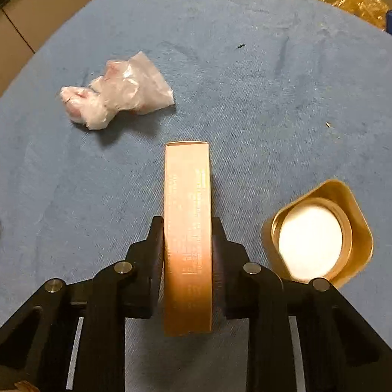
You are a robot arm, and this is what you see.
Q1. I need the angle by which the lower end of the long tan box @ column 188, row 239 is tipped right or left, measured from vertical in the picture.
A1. Right by 1°.

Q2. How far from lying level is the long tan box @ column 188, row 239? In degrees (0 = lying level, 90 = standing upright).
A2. 2°.

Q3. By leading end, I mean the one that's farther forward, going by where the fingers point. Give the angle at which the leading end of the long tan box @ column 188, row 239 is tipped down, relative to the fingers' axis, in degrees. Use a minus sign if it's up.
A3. -55

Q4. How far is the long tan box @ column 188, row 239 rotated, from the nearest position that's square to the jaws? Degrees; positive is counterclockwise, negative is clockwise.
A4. 1

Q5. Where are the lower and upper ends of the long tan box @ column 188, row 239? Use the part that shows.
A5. column 190, row 336 and column 186, row 141

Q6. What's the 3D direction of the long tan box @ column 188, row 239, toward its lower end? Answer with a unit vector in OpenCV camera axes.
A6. x=0.03, y=0.98, z=-0.21

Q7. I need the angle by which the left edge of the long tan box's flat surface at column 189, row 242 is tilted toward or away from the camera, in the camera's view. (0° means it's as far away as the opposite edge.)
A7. Away from the camera by 3°.

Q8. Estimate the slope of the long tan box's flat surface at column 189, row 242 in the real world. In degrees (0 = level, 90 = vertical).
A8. 4°.

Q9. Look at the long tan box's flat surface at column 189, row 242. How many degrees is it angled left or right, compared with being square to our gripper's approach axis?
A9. Left by 5°.

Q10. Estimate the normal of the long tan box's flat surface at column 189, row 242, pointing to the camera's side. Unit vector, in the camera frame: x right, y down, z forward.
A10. x=-0.02, y=-0.21, z=-0.98

